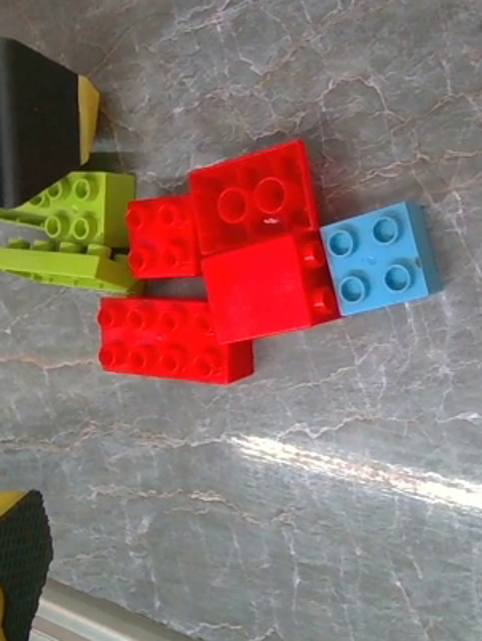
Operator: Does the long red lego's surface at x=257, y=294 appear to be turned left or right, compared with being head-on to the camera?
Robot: left
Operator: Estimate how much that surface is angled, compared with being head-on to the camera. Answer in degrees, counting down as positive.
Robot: 5
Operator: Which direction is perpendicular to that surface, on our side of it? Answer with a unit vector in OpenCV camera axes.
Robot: (-0.52, 0.11, -0.85)
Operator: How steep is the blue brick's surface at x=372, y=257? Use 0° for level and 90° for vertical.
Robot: 1°
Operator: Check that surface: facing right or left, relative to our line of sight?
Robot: left
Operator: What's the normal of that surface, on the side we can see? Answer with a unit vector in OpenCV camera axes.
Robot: (-0.51, 0.10, -0.86)
